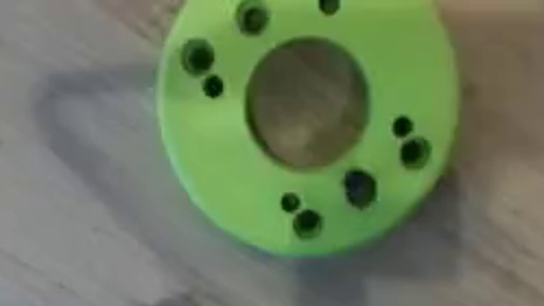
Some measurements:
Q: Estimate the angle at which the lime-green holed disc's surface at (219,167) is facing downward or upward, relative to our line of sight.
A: Downward by 6°
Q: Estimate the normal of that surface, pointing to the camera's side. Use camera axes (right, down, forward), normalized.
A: (0.01, 0.09, -1.00)
